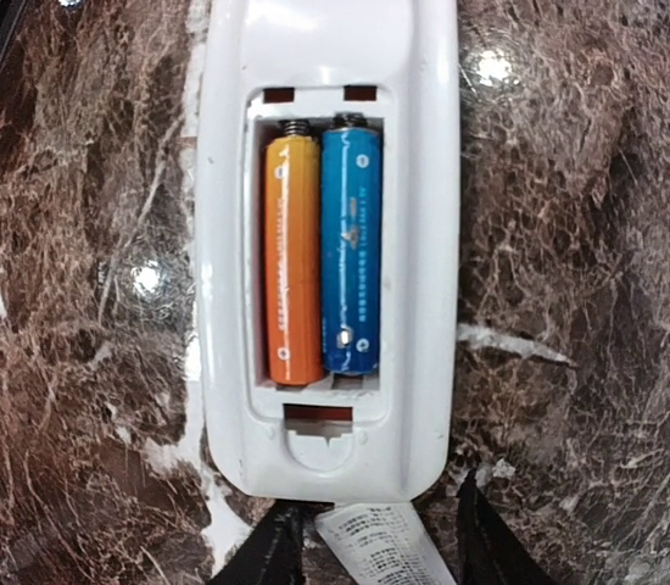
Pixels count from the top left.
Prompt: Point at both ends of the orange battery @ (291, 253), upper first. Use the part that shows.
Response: (293, 121) and (294, 384)

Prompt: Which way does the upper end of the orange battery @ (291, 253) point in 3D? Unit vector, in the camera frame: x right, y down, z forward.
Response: [0.00, -0.99, -0.15]

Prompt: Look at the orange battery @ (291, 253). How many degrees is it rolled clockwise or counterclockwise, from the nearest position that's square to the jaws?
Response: CW by 1°

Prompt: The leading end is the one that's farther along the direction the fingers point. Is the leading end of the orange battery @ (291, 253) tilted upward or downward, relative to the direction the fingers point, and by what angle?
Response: up by 73°

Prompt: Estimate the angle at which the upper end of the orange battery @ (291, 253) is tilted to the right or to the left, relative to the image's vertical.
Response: 0°

